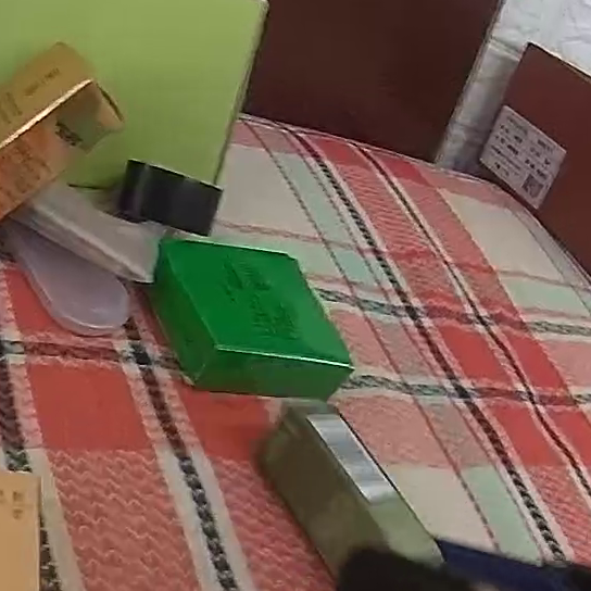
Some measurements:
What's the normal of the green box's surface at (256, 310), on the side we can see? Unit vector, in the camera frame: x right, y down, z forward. x=0.47, y=-0.75, z=-0.47
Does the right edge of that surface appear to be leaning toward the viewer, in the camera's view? no
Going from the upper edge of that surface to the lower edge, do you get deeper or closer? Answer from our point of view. closer
